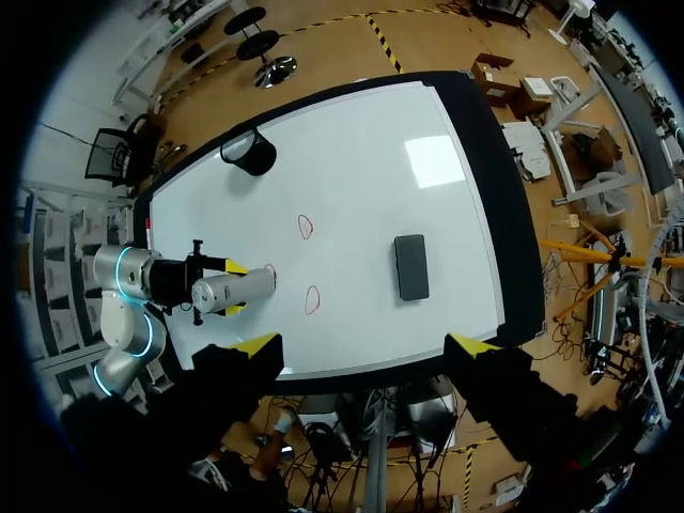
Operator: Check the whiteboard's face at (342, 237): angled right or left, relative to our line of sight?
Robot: Left.
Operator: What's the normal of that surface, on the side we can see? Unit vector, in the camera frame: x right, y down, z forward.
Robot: [-0.18, 0.01, -0.98]
